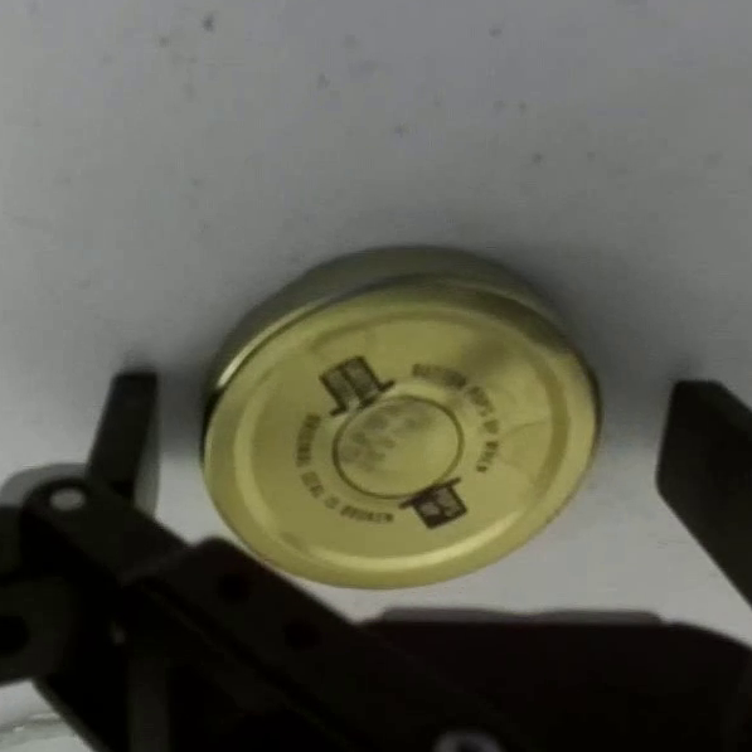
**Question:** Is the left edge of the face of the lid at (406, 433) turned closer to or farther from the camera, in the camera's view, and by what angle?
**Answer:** 12 degrees closer to the camera

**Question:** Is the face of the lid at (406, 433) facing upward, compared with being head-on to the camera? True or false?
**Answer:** false

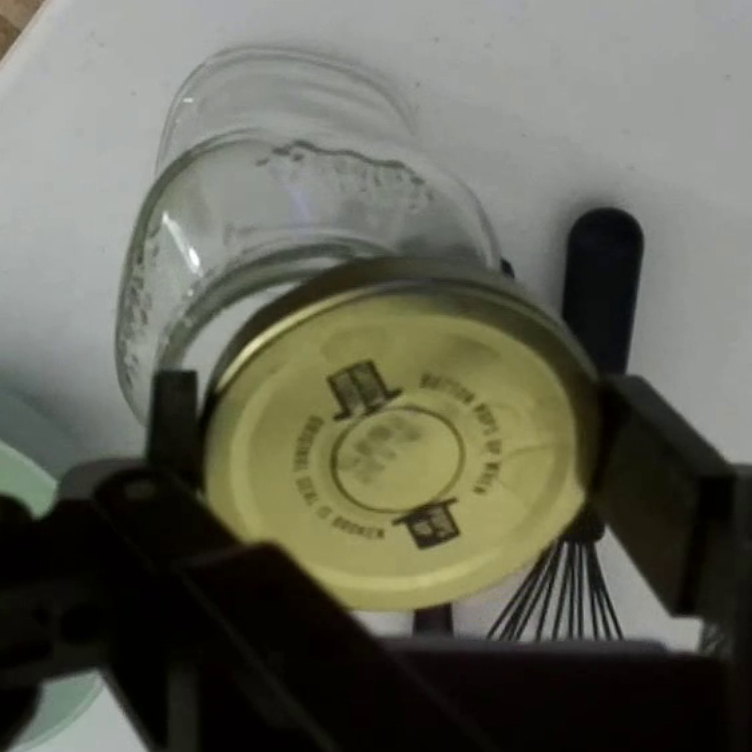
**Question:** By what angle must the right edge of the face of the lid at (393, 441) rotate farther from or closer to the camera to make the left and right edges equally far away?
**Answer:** turn it 11 degrees closer to the camera

